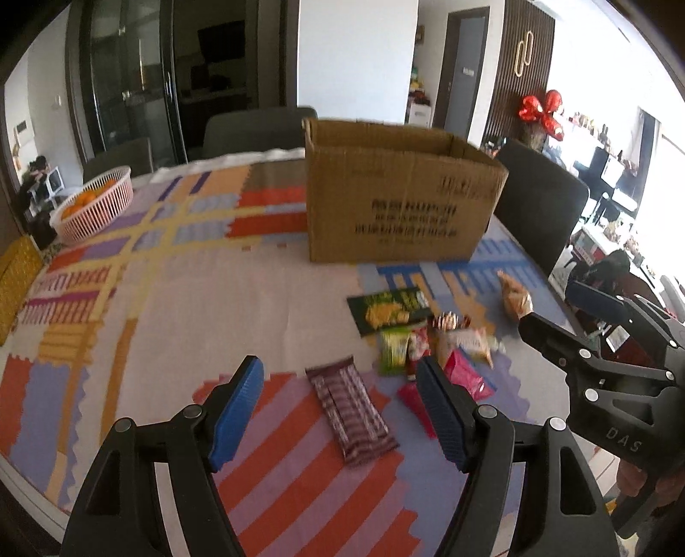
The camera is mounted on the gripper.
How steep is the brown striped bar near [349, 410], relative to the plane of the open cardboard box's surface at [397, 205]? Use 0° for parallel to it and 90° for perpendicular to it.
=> 71°.
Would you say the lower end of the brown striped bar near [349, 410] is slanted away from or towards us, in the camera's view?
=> Towards us.
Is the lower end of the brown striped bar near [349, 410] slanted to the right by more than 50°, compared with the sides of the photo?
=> Nope.
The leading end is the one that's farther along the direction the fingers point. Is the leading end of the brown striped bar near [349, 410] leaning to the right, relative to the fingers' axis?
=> Nope.
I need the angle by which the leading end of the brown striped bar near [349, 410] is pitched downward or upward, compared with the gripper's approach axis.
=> 35° upward.
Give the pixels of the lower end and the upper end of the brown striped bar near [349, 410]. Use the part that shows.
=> [374, 459] and [325, 359]
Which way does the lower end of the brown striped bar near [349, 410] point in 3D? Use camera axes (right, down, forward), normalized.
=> [0.42, 0.68, -0.61]
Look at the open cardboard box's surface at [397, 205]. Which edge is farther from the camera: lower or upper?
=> The lower edge.
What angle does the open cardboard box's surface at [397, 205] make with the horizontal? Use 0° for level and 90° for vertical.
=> 88°.
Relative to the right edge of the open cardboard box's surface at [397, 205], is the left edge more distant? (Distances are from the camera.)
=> Nope.
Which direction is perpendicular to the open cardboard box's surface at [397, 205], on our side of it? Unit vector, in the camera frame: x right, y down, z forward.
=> [0.09, 0.74, -0.67]
